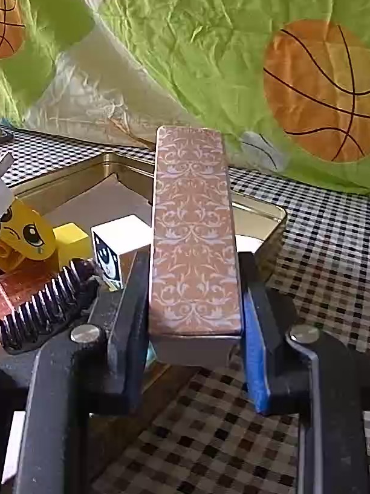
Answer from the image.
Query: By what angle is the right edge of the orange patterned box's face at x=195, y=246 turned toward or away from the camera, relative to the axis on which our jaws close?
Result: 1° away from the camera
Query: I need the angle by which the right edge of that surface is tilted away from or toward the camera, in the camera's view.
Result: 2° away from the camera
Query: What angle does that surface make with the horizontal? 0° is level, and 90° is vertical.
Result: 27°
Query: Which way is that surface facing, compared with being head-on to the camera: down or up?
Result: Up
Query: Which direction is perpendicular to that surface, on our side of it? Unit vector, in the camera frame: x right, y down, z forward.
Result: (0.01, -0.49, -0.87)
